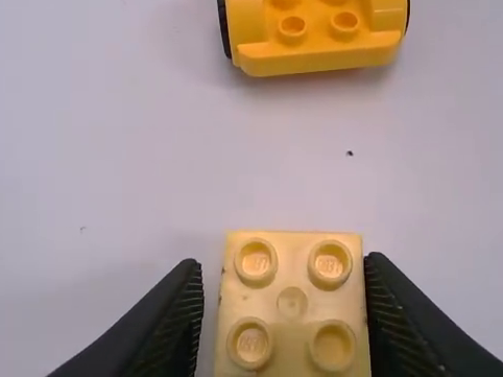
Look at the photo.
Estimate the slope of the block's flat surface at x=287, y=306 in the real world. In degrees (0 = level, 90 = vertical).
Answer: 2°
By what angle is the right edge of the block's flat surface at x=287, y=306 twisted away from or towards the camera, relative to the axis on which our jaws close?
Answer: Towards by 1°
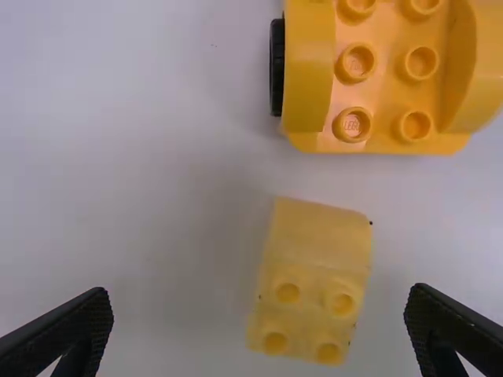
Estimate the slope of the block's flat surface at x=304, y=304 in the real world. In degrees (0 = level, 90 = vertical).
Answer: 2°
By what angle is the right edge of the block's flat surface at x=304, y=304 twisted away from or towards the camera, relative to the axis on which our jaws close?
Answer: Towards by 1°
